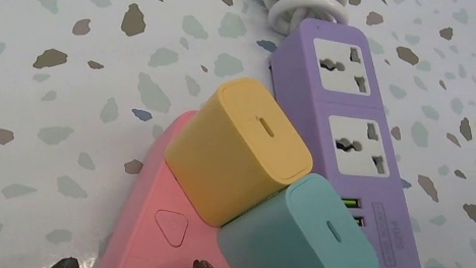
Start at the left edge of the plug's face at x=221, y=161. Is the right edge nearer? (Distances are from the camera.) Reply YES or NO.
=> YES
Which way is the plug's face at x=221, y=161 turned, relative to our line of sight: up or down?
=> Down
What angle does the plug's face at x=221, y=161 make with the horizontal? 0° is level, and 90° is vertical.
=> 74°
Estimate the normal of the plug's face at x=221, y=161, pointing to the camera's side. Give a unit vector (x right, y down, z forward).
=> x=-0.56, y=0.20, z=-0.81
